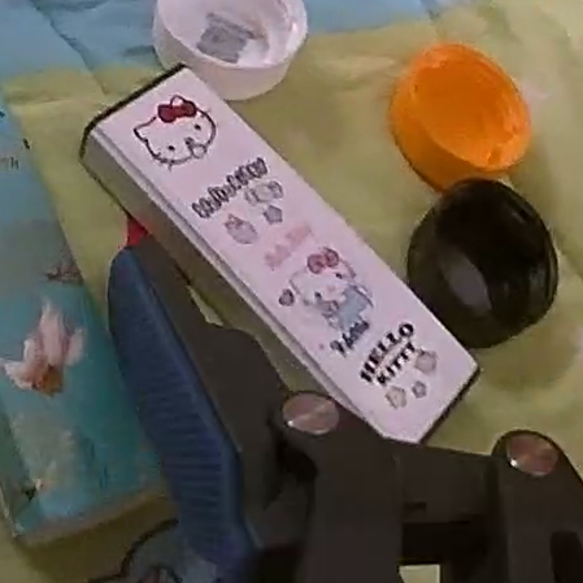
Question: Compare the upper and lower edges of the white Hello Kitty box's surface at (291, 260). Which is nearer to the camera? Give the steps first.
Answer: Normal (right, down, forward): [0.36, -0.40, -0.84]
Result: Lower

